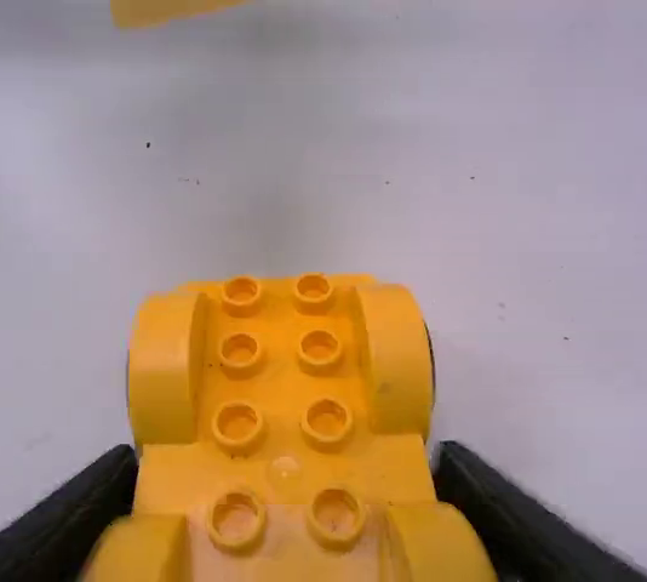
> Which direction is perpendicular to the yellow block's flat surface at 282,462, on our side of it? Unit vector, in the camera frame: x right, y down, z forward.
x=0.01, y=-0.65, z=-0.76
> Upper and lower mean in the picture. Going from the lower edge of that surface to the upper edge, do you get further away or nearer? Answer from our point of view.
further away
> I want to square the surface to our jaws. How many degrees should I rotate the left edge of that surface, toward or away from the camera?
turn it toward the camera by 2 degrees
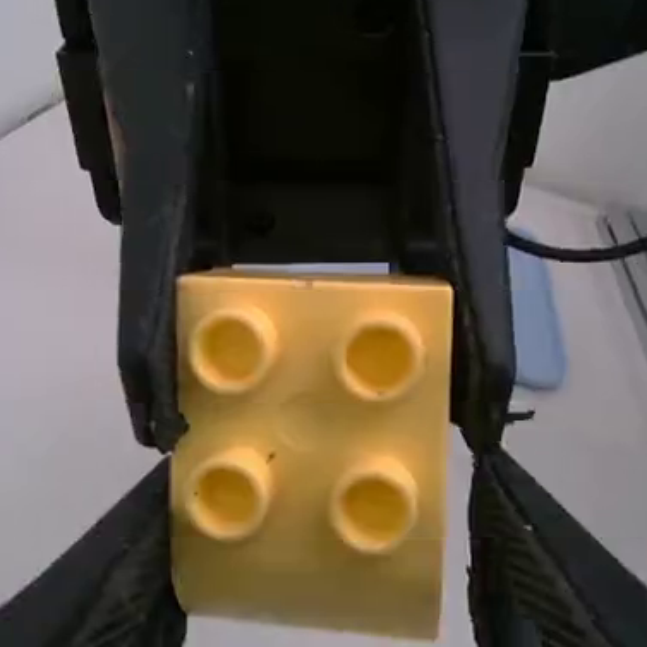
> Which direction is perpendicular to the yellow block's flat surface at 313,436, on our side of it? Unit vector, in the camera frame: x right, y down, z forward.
x=-0.11, y=0.16, z=-0.98
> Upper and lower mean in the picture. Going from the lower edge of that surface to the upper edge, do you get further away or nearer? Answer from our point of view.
nearer
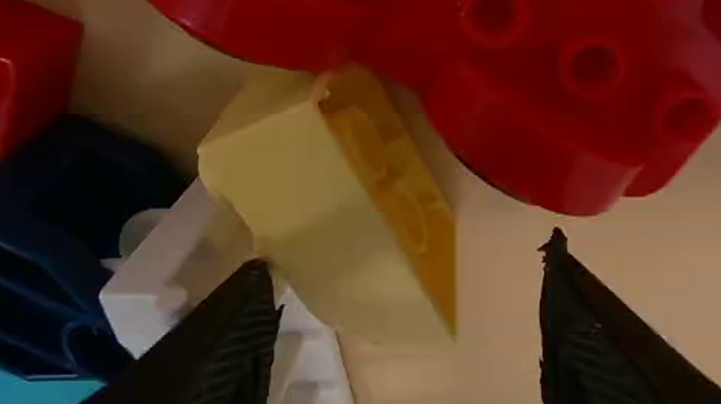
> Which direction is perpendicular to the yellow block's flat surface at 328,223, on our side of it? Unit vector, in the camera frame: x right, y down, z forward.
x=-0.15, y=0.56, z=-0.81
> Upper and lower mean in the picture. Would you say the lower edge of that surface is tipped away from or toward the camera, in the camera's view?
away
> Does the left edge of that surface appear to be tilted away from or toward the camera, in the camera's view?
away
